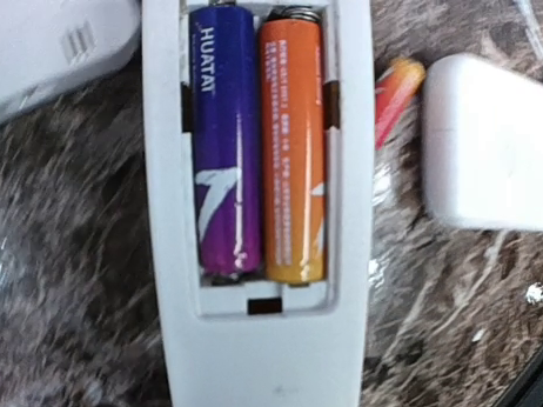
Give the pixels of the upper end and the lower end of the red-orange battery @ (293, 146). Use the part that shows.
(292, 8) and (291, 284)
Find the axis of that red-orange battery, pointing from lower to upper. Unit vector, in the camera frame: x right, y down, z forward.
(0.00, -1.00, -0.09)
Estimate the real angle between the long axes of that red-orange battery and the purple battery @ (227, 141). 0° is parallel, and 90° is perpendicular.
1 deg
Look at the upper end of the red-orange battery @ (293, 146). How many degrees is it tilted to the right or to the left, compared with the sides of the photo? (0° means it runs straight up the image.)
0 deg
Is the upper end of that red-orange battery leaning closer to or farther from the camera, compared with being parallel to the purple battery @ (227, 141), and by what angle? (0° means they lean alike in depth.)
1 deg farther from the camera
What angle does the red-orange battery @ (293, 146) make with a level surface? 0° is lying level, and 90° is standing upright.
3 deg
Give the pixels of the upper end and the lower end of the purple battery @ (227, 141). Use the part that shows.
(227, 6) and (230, 277)
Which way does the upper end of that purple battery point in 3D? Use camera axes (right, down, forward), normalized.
(0.00, -0.99, -0.11)
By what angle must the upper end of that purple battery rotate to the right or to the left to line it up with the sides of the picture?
turn it 1 deg to the right
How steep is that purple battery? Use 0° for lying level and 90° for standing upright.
4 deg
